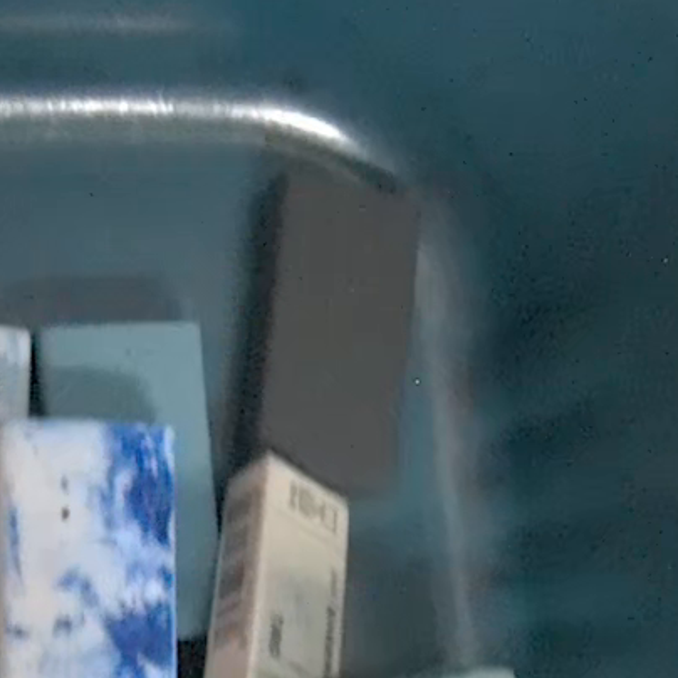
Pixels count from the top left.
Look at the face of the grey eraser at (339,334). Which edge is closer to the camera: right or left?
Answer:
left
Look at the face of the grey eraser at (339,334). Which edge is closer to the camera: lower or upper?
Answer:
lower
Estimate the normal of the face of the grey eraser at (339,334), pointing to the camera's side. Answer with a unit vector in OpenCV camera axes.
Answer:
(0.36, -0.23, -0.90)
